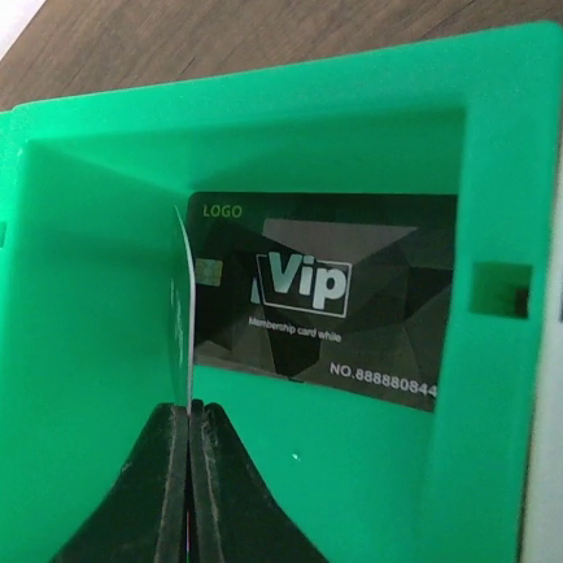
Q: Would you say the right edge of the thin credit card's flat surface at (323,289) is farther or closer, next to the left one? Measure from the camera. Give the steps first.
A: Normal (right, down, forward): [-0.45, -0.02, -0.89]
Result: Closer
